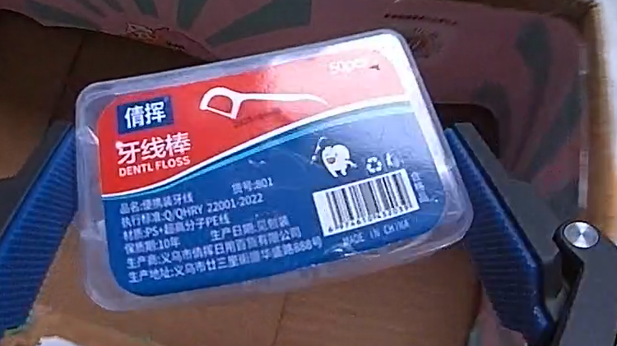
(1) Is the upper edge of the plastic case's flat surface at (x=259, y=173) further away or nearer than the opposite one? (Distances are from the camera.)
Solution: further away
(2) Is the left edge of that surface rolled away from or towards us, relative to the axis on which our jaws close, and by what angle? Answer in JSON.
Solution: {"direction": "away", "degrees": 4}
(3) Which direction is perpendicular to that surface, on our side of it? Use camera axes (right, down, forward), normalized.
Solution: x=0.02, y=-0.37, z=-0.93
